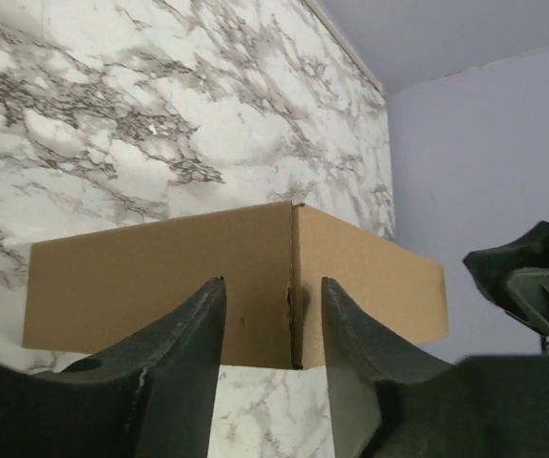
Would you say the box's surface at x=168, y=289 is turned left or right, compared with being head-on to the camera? left
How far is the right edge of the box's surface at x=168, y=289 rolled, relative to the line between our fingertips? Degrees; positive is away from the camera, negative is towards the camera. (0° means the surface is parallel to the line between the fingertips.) -32
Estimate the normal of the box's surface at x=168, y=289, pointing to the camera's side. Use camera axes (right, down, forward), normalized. (-0.55, -0.15, -0.82)
